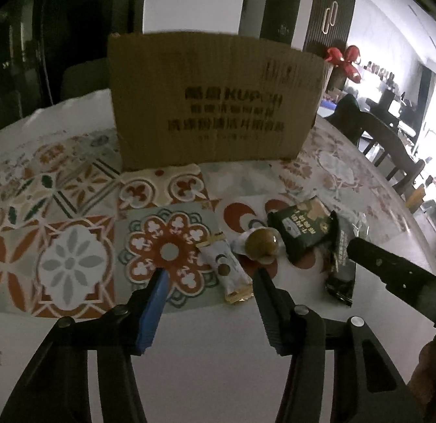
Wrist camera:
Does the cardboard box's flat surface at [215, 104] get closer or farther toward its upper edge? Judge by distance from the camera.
Closer.
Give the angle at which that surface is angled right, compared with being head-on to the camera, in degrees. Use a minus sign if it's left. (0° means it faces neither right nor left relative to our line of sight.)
16
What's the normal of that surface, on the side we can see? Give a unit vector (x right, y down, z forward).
x=0.26, y=0.78, z=-0.56
